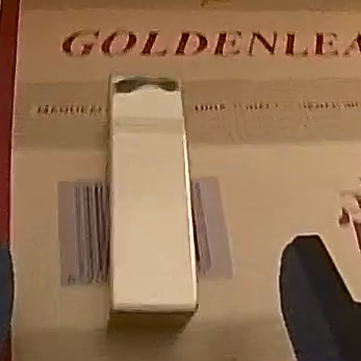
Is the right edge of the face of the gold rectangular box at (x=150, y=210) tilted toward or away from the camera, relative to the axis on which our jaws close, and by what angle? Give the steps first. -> Normal (right, down, forward): [0.15, -0.46, -0.87]
Line between the fingertips: [1.00, 0.00, 0.06]
Result: away by 6 degrees
